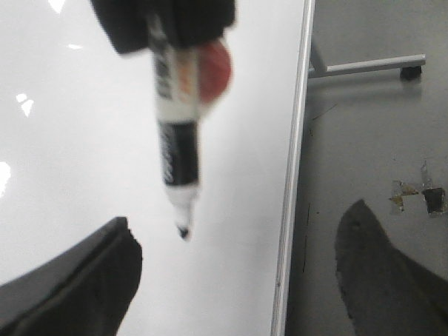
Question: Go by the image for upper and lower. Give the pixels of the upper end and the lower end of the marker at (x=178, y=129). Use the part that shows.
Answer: (x=171, y=14) and (x=184, y=237)

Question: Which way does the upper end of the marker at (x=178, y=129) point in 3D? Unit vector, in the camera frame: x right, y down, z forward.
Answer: (0.00, -0.88, -0.47)

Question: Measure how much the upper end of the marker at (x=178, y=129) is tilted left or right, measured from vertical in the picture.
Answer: Left by 3°.

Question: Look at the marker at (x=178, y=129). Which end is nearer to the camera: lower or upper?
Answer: Upper.

